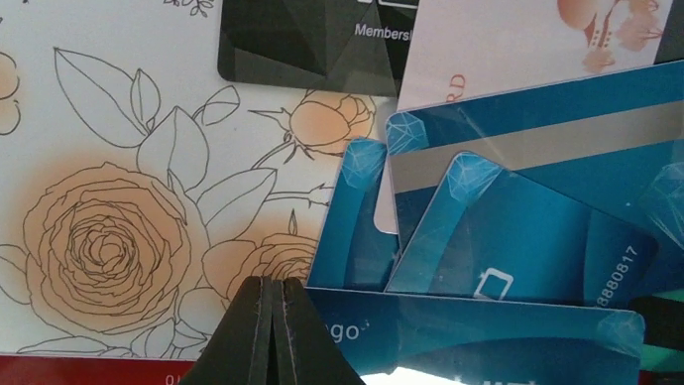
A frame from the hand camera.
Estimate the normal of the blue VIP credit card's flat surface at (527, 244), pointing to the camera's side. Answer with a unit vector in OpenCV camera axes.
(0.20, 0.20, -0.96)
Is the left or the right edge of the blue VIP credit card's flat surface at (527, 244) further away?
The right edge.
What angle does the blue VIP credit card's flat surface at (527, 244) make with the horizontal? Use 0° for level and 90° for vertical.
3°.
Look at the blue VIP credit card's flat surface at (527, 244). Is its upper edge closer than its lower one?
Yes.
